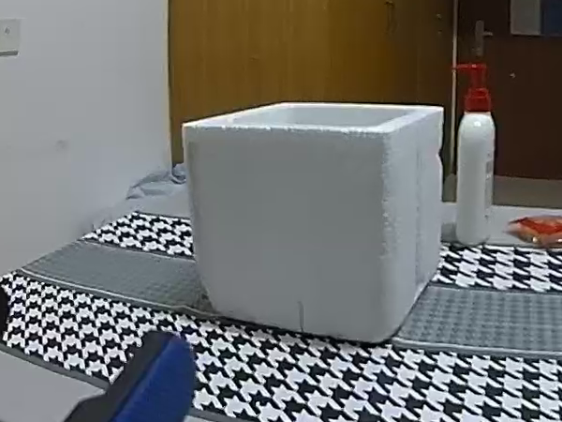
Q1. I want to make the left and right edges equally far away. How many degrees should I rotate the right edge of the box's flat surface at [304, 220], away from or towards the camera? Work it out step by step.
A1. Normal (right, down, forward): x=-0.46, y=0.27, z=-0.85
Result: turn it 26° away from the camera

